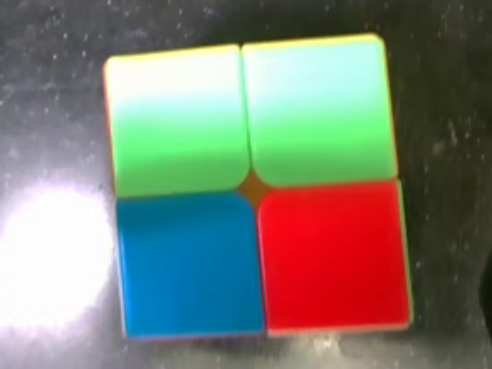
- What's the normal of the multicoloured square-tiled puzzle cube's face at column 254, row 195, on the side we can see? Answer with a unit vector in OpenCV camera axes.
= x=-0.03, y=0.12, z=-0.99
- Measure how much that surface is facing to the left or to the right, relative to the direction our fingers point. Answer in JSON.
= {"direction": "left", "degrees": 4}
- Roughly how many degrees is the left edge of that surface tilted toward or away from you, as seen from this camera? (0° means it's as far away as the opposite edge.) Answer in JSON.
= {"direction": "away", "degrees": 1}
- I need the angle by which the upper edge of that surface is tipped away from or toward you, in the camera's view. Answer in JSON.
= {"direction": "toward", "degrees": 8}
